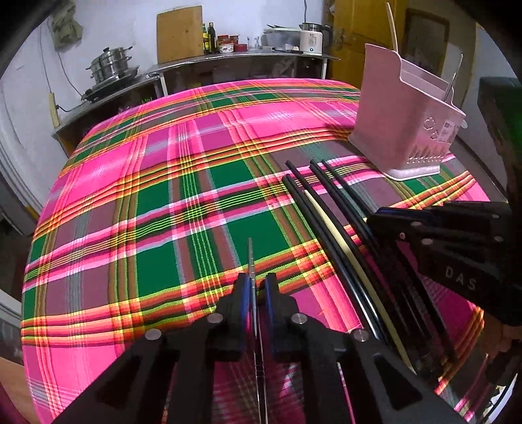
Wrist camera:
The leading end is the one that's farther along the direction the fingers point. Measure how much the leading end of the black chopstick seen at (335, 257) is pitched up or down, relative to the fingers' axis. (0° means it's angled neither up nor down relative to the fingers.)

up by 40 deg

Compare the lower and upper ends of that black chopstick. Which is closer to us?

lower

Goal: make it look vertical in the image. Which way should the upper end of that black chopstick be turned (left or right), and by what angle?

turn it right by 30 deg

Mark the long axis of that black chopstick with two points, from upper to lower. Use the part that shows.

(284, 176) and (378, 342)

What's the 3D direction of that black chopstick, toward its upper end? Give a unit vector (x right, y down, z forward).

x=-0.35, y=-0.73, z=0.58

